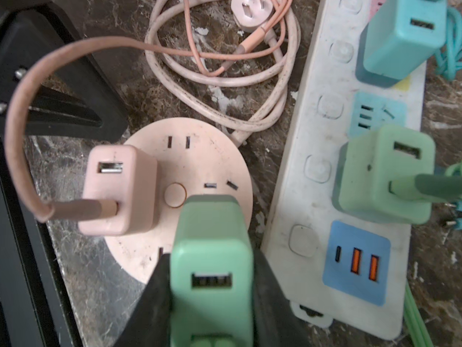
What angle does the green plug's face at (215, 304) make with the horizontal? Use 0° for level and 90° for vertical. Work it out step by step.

Normal (right, down, forward): (0.10, 0.14, -0.99)
Up: (0.02, -0.12, -0.99)
Result: 16°

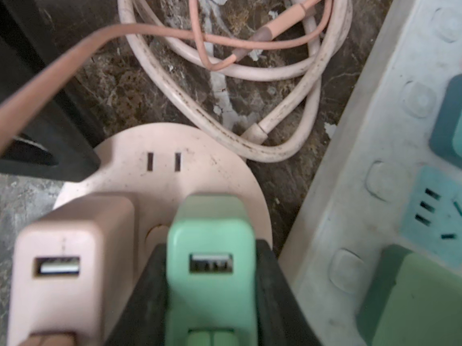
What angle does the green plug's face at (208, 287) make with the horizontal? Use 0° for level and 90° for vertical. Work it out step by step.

Normal (right, down, forward): (0.10, 0.02, -0.99)
Up: (0.13, 0.12, -0.99)
Result: 6°

